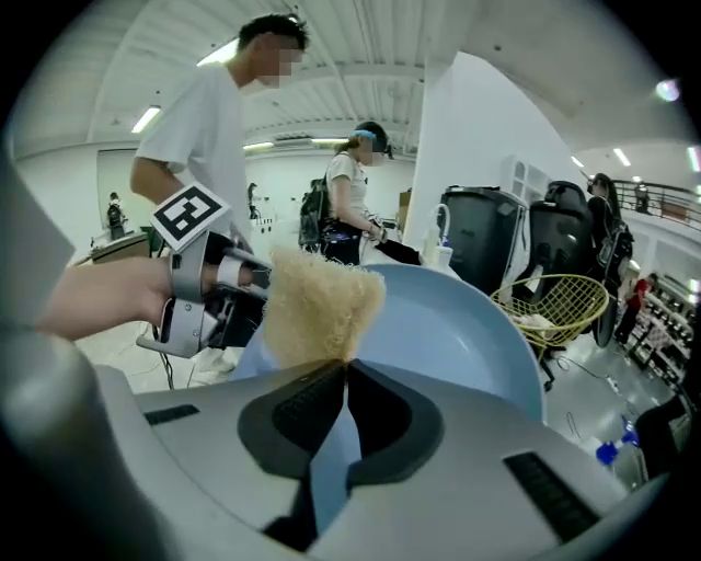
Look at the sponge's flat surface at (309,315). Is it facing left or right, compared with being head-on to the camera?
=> left
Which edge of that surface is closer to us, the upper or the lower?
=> the upper edge
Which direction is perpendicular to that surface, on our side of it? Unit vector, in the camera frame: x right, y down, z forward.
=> (-0.32, 0.20, -0.92)
